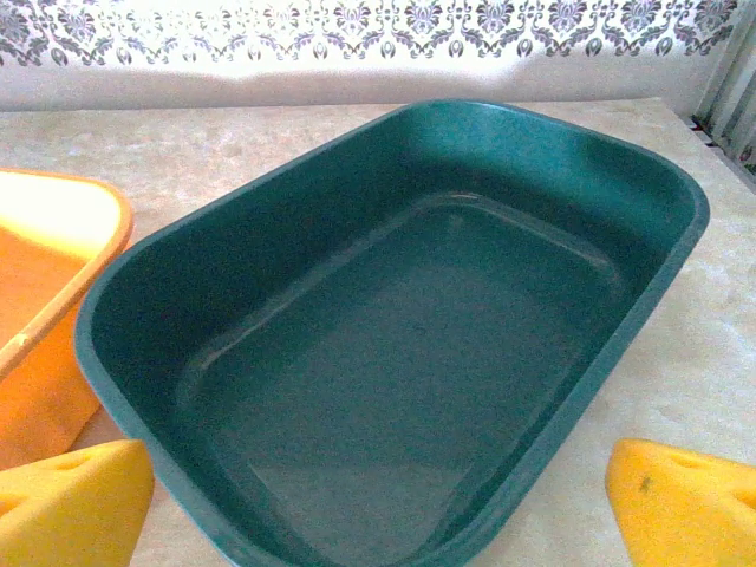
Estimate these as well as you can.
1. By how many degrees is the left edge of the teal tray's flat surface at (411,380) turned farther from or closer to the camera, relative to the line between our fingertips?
2° farther
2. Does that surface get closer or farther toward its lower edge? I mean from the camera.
closer
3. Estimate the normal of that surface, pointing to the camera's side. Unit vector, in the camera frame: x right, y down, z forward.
x=-0.03, y=-0.70, z=-0.71
